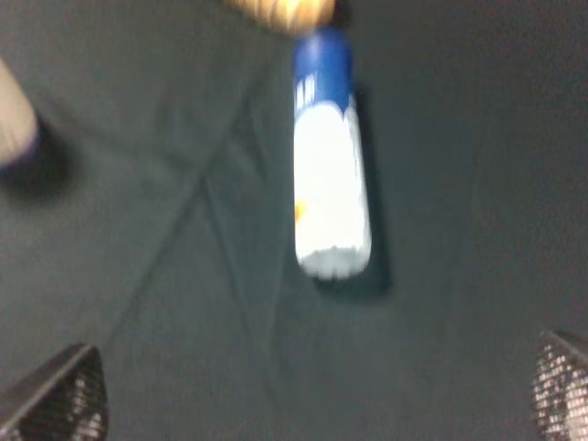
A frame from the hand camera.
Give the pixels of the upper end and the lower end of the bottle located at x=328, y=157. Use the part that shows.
x=321, y=28 and x=335, y=279
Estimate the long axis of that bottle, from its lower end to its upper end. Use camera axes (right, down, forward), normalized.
[-0.01, -0.86, 0.52]
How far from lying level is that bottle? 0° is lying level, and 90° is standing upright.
1°
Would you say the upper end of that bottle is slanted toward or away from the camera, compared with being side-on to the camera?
away
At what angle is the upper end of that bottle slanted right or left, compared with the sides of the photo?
left by 3°
